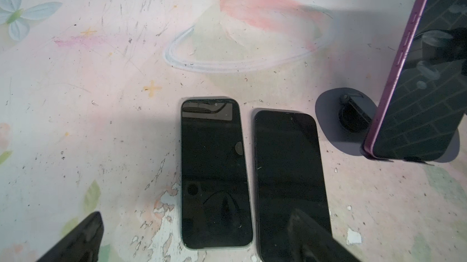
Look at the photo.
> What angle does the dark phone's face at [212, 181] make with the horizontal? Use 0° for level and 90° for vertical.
2°
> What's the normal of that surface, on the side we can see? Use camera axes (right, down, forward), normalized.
x=0.21, y=-0.27, z=-0.94
